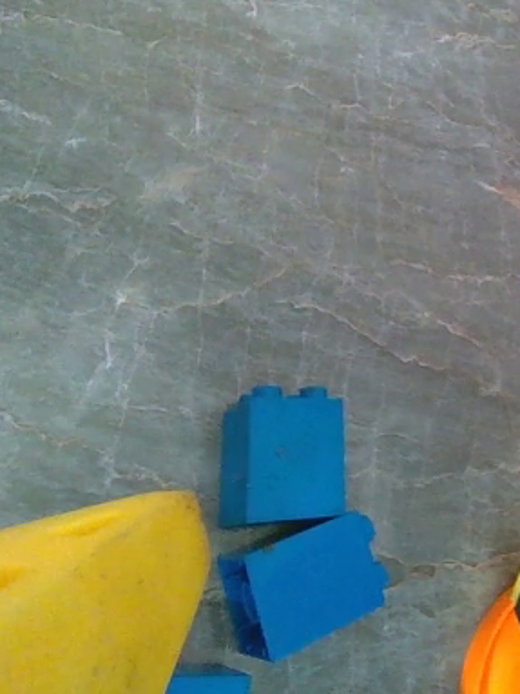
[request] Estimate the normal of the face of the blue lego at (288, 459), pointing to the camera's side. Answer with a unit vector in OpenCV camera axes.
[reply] (0.29, -0.24, -0.93)
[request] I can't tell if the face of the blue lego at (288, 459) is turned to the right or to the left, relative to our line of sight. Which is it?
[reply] Right
